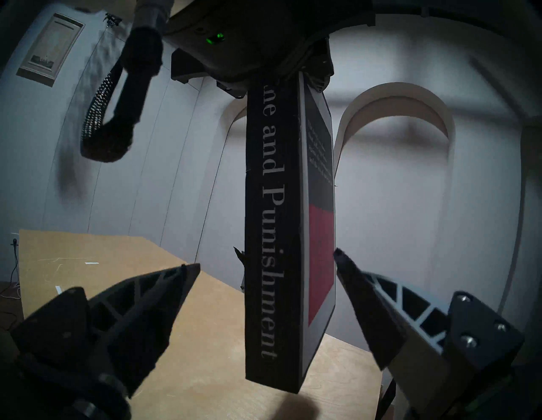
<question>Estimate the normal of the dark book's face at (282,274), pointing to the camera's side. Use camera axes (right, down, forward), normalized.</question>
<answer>[-0.42, -0.07, -0.90]</answer>
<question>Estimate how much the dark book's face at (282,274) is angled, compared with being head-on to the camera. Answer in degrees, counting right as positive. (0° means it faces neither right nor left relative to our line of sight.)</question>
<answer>-22</answer>
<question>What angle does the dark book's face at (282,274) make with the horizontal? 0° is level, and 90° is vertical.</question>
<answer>88°.</answer>
